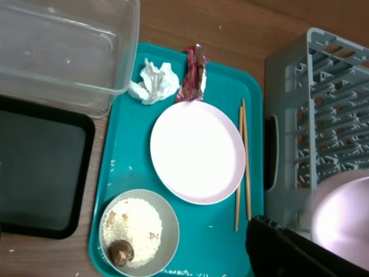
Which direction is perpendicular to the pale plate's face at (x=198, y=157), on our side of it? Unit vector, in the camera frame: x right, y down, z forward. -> x=0.44, y=-0.24, z=-0.87
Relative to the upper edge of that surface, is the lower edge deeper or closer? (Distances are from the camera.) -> Closer.
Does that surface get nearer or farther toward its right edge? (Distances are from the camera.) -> Farther.
